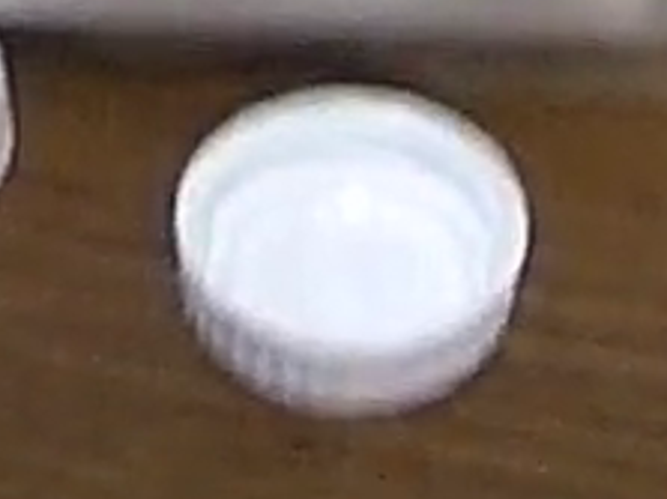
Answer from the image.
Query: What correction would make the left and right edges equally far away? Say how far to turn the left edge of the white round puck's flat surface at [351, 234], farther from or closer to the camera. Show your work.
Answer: Normal (right, down, forward): x=0.00, y=-0.59, z=-0.81
Result: 0 deg
